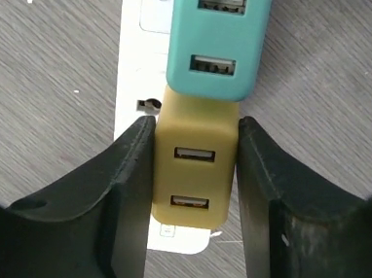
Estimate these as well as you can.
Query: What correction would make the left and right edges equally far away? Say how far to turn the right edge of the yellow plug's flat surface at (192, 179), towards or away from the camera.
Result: turn it 4 degrees away from the camera
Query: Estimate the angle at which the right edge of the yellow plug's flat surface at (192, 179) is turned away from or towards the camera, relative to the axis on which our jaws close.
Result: 2 degrees towards
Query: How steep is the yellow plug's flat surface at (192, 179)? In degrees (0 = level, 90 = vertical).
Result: 7 degrees
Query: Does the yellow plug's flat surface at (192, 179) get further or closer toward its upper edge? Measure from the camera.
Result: closer
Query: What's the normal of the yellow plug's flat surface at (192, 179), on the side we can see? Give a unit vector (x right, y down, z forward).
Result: [-0.07, 0.45, -0.89]
